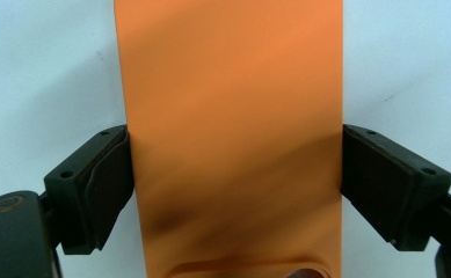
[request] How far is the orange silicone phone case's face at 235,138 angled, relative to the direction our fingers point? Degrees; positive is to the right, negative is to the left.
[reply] 0
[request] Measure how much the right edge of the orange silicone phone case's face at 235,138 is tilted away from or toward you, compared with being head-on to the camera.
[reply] Away by 4 deg
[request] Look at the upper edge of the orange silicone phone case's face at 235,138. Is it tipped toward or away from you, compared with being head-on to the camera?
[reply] Toward
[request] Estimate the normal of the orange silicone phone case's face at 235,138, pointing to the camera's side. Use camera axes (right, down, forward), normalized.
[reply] [0.03, 0.17, -0.99]
